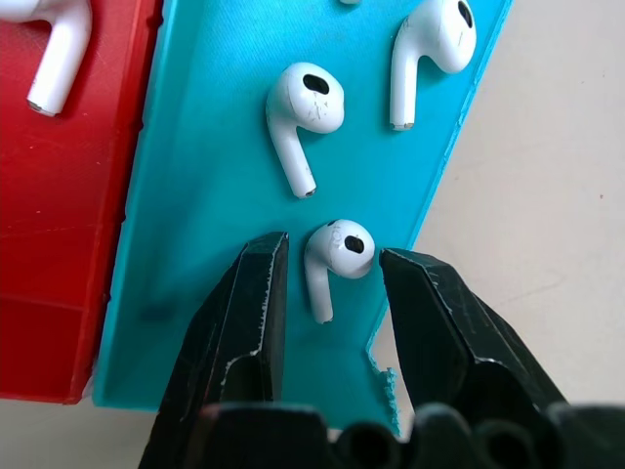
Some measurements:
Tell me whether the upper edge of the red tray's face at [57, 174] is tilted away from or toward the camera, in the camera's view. toward the camera
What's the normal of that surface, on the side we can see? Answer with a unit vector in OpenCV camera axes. x=0.15, y=0.31, z=-0.94
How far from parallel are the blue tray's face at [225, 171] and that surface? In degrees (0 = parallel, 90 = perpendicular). 5°
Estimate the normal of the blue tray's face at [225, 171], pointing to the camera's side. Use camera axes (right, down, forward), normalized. x=0.22, y=0.29, z=-0.93
